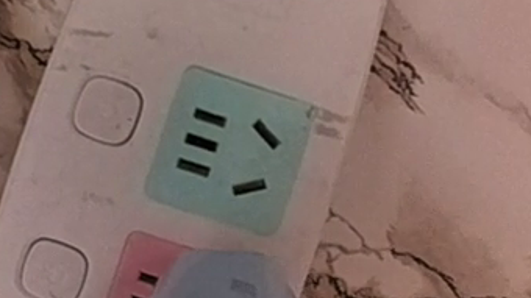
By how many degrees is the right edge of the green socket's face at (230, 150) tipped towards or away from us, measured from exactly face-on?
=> away by 6°
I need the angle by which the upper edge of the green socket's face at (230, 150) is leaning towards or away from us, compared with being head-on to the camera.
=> 0°
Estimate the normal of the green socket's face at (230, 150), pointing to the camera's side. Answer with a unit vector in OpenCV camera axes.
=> (0.17, -0.01, -0.98)
